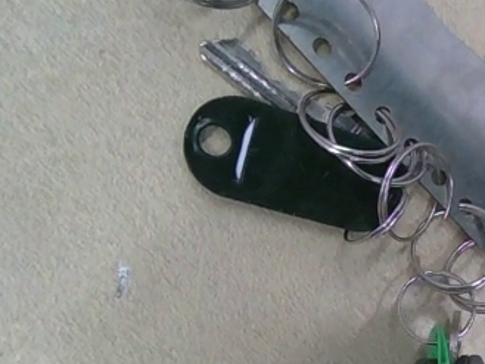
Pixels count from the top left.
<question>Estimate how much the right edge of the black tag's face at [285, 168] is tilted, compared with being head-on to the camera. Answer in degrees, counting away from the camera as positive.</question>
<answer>13</answer>
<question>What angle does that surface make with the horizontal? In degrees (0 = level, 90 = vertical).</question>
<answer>2 deg</answer>
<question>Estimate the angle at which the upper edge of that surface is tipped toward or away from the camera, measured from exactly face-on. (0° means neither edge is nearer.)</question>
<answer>8 deg away from the camera</answer>
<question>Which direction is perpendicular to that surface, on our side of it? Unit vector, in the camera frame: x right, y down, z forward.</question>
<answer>[0.16, -0.11, -0.98]</answer>
